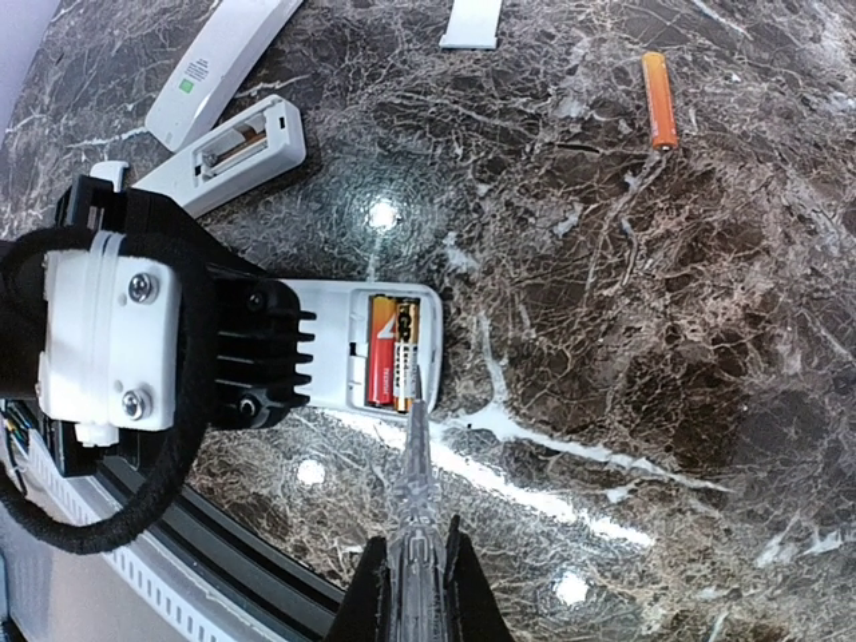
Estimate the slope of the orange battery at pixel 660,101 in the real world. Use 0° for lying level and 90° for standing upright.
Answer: 0°
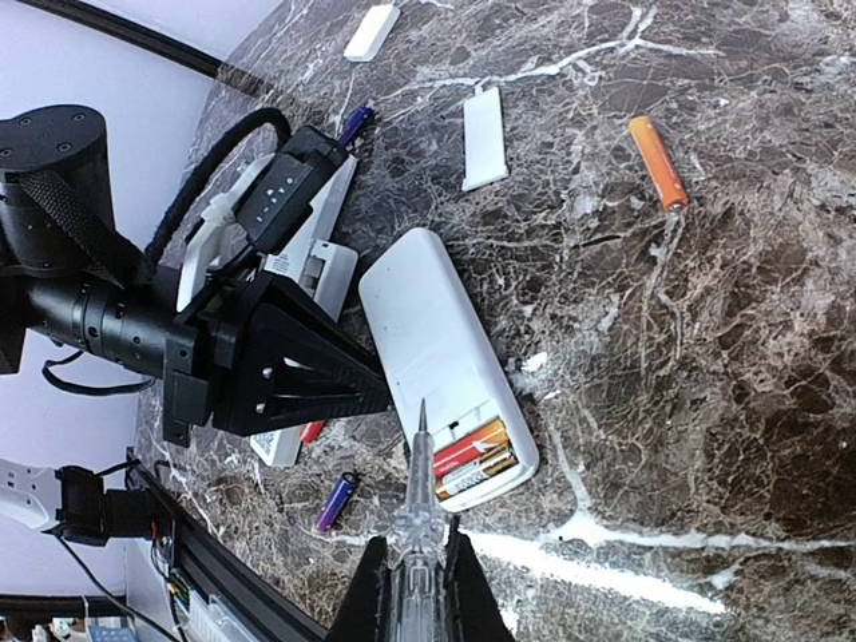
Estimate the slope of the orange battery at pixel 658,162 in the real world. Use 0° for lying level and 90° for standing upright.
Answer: 0°
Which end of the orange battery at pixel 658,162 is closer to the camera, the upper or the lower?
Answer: the lower end
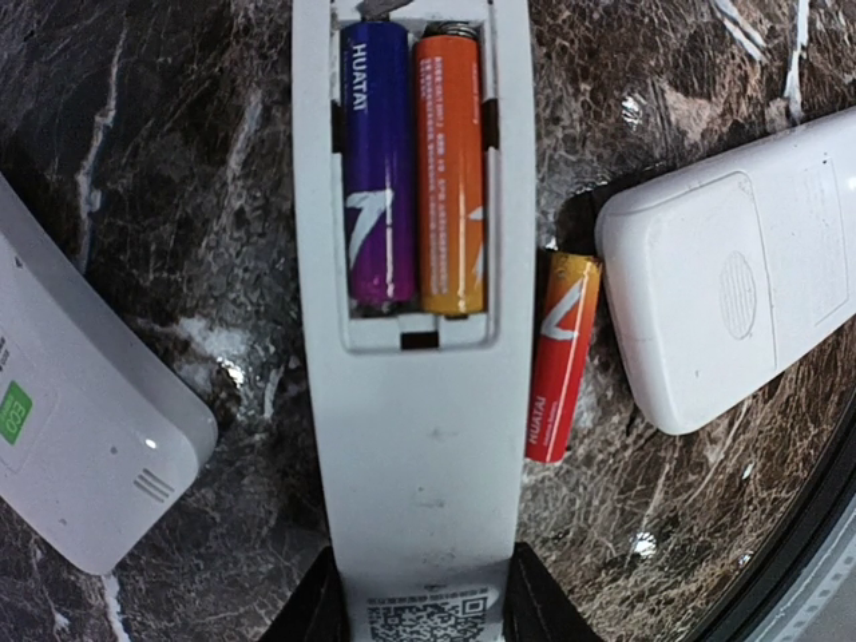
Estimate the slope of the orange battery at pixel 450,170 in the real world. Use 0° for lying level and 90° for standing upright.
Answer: 0°
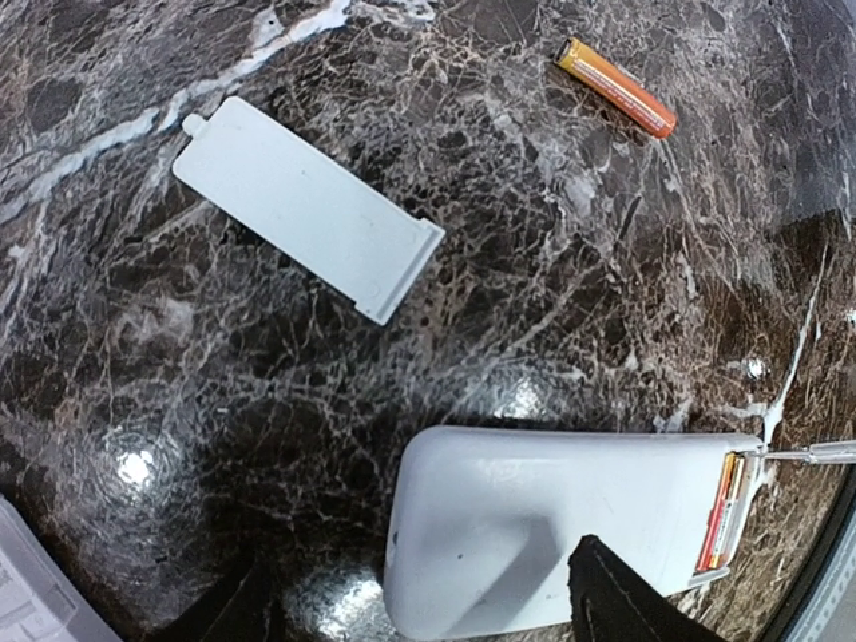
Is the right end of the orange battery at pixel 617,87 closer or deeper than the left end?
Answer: deeper
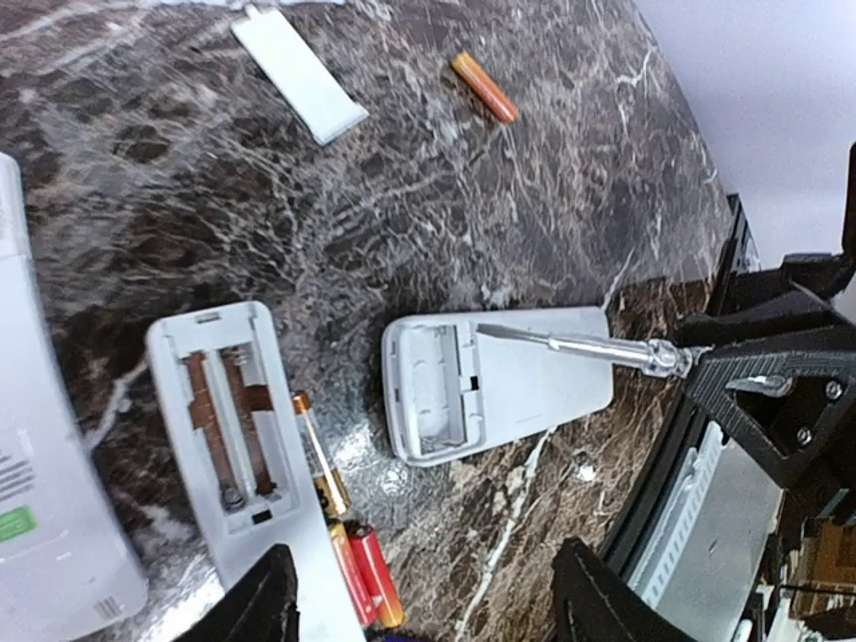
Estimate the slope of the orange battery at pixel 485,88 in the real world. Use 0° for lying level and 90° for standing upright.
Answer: 0°
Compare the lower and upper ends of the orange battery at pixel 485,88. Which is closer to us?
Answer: the upper end
